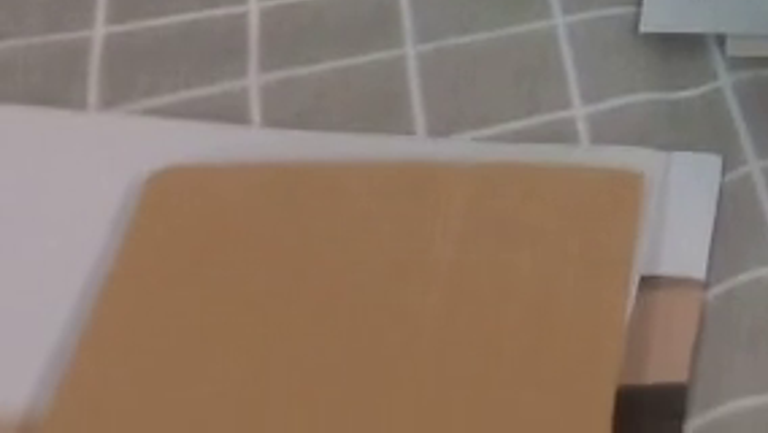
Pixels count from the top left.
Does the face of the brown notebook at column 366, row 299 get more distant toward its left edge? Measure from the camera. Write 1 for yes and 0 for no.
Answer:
1
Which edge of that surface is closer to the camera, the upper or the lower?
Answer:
lower
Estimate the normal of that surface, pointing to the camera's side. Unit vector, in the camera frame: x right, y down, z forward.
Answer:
x=-0.16, y=-0.65, z=-0.74
